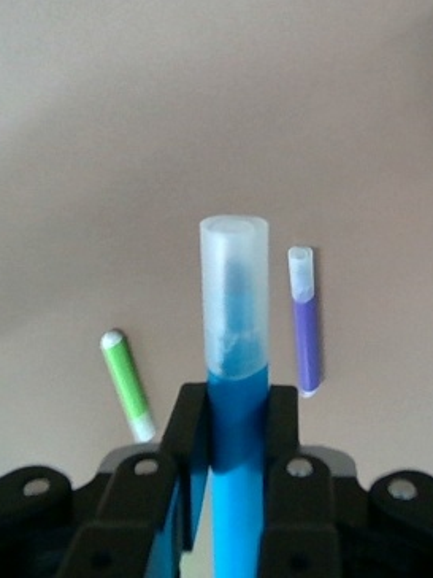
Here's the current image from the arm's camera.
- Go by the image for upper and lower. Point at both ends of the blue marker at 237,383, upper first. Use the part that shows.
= 234,216 and 240,577
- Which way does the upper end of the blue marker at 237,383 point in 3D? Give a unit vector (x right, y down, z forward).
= [-0.03, -0.95, -0.33]
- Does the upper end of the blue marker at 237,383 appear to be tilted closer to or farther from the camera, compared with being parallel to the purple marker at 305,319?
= Farther
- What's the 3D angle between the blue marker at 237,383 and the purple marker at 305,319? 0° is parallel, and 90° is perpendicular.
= 23 degrees
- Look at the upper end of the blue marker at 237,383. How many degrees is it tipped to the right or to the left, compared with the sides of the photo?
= 1 degree left
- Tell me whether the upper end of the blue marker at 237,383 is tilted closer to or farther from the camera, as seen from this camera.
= Closer
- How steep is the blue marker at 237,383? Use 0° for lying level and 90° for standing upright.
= 23 degrees
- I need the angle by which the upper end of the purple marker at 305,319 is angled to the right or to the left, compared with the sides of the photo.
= 5 degrees left
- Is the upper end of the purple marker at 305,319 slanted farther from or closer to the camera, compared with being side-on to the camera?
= Closer
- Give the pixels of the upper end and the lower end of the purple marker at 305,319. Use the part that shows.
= 299,246 and 311,396
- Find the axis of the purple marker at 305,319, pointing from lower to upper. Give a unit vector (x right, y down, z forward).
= [-0.14, -0.75, -0.65]
